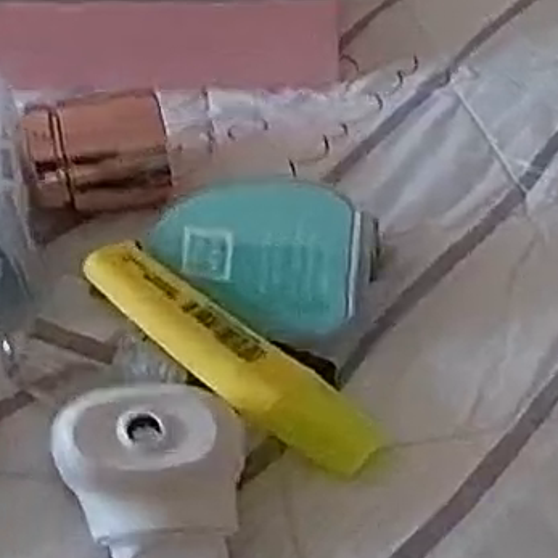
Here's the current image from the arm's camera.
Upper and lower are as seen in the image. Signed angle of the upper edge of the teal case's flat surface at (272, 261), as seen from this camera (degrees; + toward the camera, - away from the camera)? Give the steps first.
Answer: Normal (right, down, forward): (-0.24, -0.02, -0.97)
Result: -2
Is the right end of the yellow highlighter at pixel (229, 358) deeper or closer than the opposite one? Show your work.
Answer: Ends: right (368, 460); left (96, 246)
Axis, left to right (right, down, forward): (0.75, 0.59, -0.30)
Result: Closer
